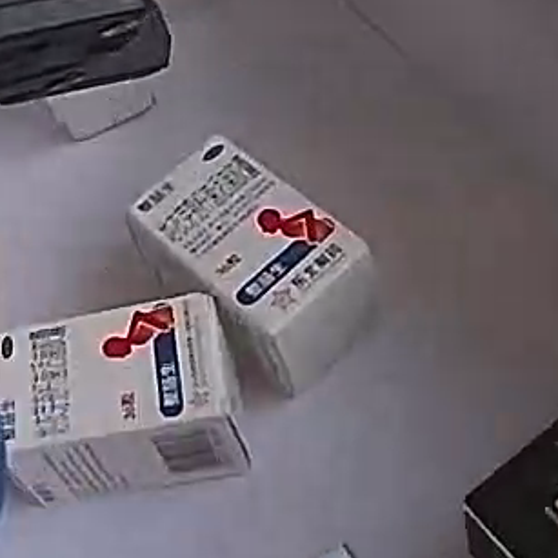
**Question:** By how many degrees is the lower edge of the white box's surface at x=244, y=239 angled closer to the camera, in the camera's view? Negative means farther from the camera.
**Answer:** 36

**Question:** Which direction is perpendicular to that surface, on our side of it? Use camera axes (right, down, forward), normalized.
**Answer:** [-0.17, -0.55, -0.82]

